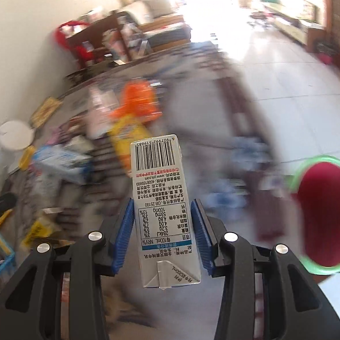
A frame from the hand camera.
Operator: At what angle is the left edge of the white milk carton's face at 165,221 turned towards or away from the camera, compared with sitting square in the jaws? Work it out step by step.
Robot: Normal (right, down, forward): (-0.04, -0.30, -0.95)
Line between the fingertips: (1.00, 0.00, 0.05)
Result: Away from the camera by 5°.
